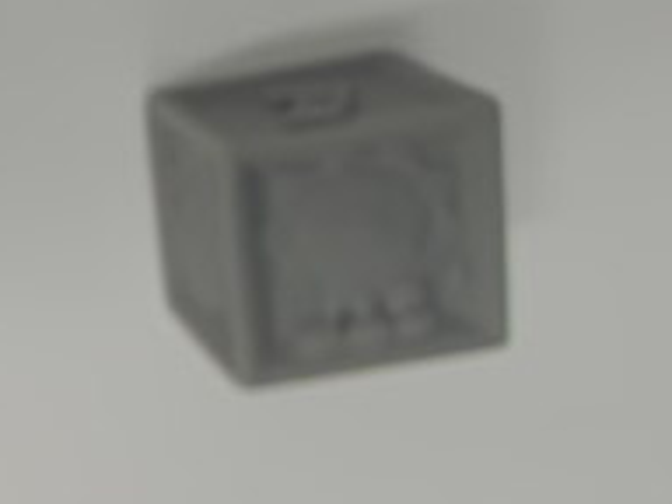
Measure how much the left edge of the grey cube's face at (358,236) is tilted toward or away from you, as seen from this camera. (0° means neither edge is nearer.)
22 degrees toward me
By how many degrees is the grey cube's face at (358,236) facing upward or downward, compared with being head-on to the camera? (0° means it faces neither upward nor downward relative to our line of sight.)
17 degrees downward
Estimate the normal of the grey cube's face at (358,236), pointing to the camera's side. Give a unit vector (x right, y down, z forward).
(0.35, 0.28, -0.89)
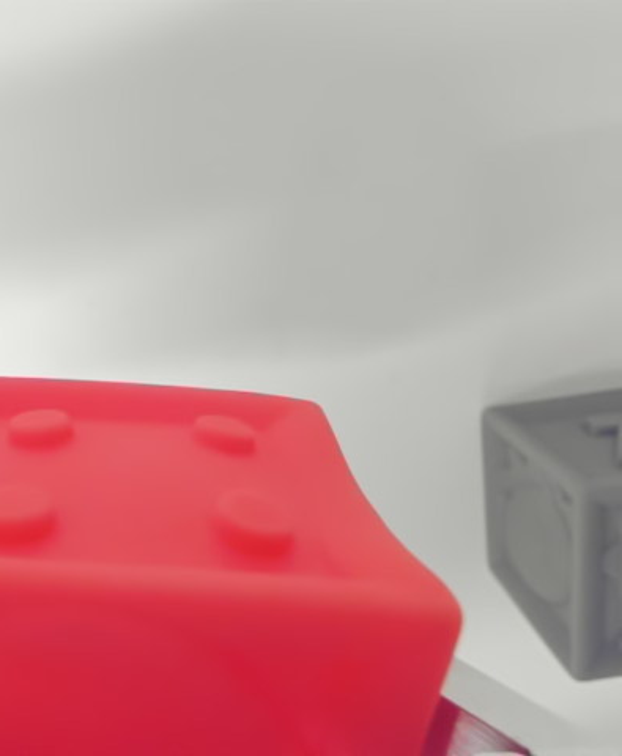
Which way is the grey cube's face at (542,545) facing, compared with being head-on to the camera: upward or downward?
Downward
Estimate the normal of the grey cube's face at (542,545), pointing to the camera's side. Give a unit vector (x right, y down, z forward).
(-0.97, 0.15, -0.21)
